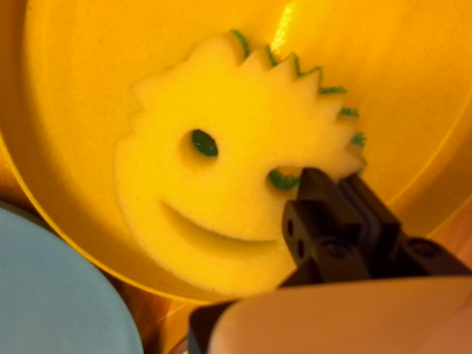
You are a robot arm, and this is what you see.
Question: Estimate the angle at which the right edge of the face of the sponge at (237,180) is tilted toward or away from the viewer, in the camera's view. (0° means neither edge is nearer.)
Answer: toward the viewer by 4 degrees

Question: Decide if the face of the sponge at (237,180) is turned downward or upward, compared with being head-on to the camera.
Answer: downward

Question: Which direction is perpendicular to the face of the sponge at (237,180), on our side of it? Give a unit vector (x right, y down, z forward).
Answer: [-0.07, 0.27, -0.96]

